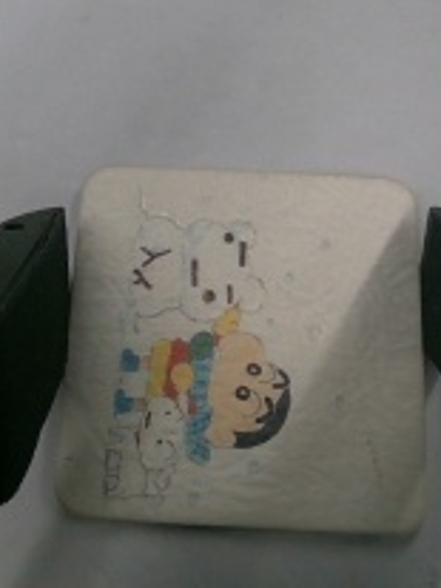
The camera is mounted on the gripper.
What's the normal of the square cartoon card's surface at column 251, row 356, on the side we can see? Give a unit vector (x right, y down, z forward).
[0.06, -0.14, -0.99]

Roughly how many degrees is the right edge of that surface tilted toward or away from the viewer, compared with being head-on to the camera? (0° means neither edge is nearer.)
away by 6°

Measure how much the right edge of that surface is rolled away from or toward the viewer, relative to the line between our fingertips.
away by 2°

